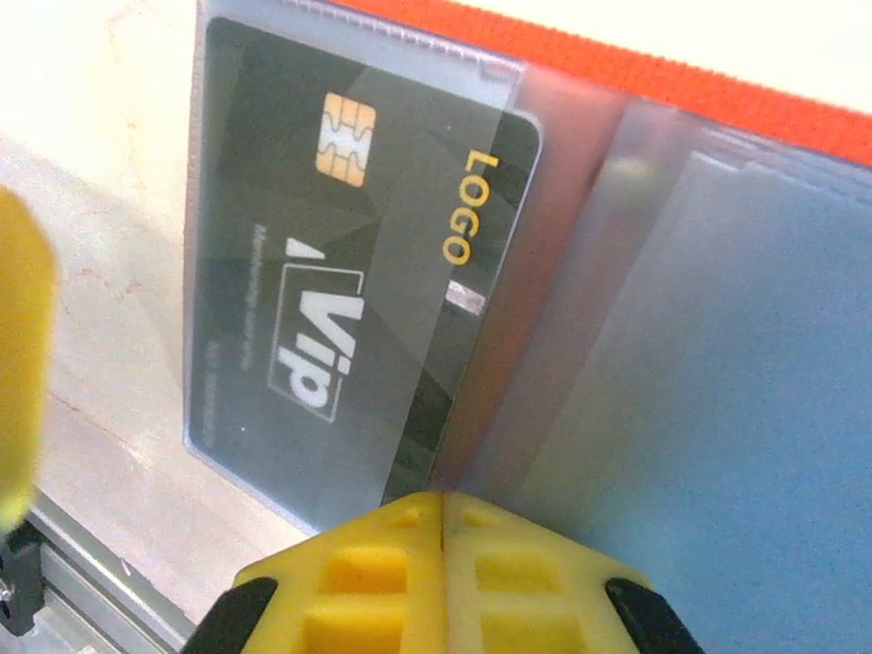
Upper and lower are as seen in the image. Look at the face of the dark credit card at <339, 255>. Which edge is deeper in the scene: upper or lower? the lower edge
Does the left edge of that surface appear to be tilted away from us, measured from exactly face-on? yes
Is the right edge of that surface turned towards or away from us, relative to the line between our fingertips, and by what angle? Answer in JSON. {"direction": "towards", "degrees": 26}
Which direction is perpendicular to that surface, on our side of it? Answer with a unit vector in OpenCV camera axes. x=-0.44, y=0.33, z=-0.83
